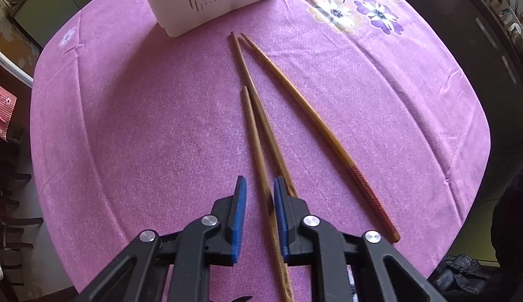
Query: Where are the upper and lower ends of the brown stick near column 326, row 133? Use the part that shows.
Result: column 241, row 33 and column 398, row 241
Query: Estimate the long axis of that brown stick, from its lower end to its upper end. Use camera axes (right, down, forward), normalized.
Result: (-0.58, -0.80, 0.13)
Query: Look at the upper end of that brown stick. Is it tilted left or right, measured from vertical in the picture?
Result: Left
